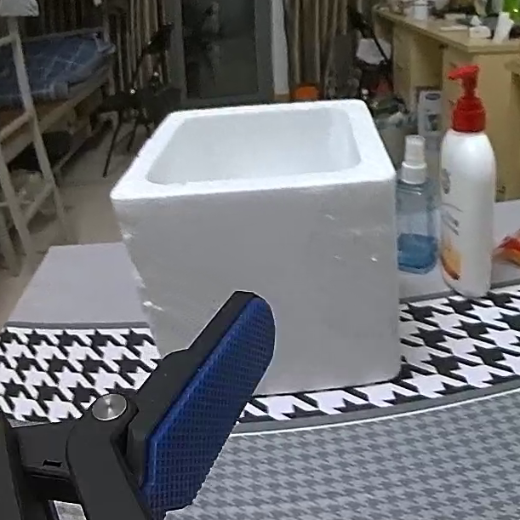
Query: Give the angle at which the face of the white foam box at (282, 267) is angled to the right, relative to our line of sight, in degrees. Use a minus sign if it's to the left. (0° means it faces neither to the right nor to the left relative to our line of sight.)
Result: -1
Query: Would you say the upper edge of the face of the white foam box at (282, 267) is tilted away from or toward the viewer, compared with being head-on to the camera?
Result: toward the viewer
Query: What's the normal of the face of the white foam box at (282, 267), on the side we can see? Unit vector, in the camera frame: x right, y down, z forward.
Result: (-0.05, 0.53, -0.85)
